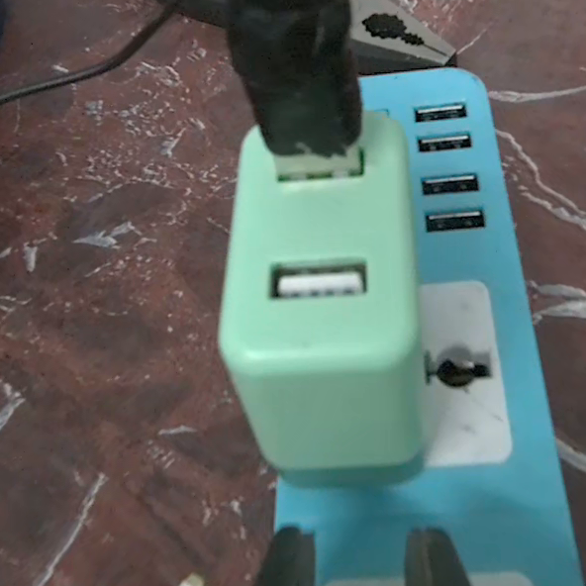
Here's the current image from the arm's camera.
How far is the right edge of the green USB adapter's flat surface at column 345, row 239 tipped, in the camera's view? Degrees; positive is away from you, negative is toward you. -7
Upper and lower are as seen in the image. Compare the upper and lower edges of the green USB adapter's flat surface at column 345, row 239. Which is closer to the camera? the lower edge
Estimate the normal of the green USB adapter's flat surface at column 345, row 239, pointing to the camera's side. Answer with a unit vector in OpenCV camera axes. x=-0.17, y=-0.42, z=-0.89
